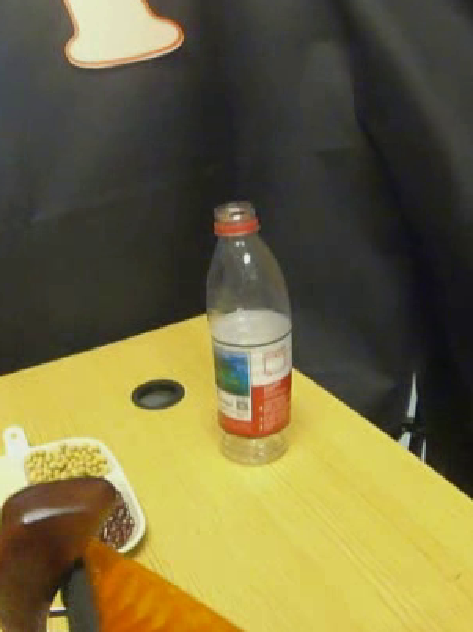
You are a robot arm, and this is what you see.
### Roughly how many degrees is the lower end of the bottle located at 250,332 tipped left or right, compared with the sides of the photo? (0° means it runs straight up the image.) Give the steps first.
Ends: lower 255,463; upper 230,202
Result: 6° right

